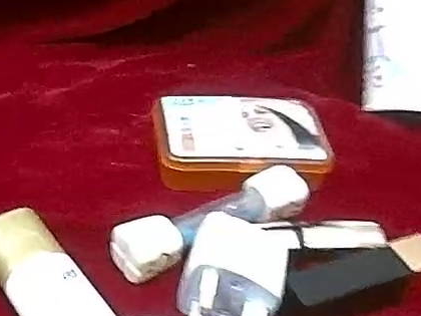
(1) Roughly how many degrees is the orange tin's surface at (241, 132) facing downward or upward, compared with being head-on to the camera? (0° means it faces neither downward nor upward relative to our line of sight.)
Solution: 51° upward
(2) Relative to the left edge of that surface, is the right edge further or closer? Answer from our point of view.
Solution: Further
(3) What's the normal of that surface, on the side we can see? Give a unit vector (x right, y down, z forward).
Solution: [0.14, -0.75, -0.65]
